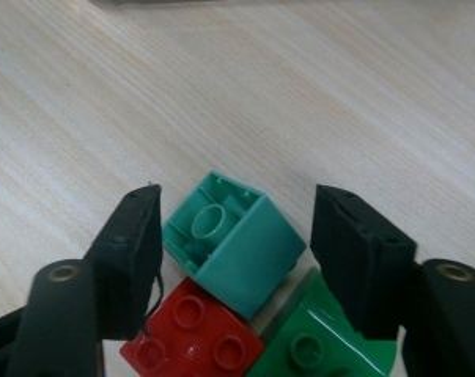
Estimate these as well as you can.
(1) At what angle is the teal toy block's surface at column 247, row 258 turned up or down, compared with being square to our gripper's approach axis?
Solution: Up by 1 degree.
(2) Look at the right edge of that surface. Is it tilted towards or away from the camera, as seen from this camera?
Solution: Away from the camera.
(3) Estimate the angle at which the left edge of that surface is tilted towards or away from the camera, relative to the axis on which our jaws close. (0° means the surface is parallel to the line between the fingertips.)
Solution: Towards the camera by 29 degrees.
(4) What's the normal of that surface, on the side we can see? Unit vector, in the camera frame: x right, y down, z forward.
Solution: x=0.55, y=0.25, z=-0.79
